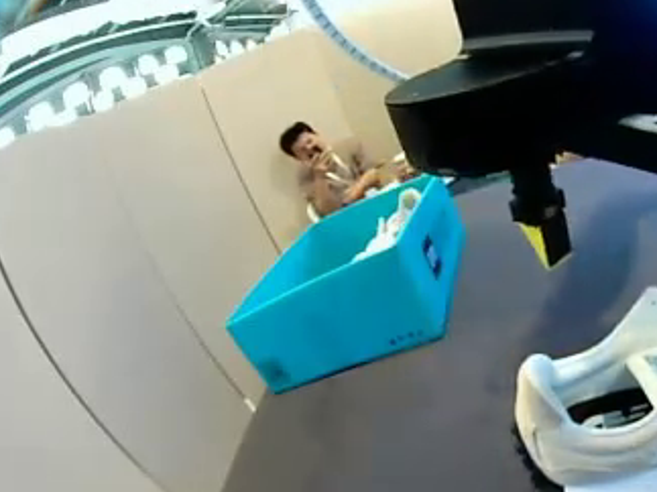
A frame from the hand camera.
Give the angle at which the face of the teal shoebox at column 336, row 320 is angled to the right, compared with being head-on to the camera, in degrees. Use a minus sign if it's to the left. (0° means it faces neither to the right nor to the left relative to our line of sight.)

-19

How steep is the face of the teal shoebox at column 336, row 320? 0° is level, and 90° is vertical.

89°.

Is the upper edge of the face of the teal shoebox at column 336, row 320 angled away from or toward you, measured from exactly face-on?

Toward.

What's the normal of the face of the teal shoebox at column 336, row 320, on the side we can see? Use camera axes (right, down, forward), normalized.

[-0.31, 0.42, -0.85]

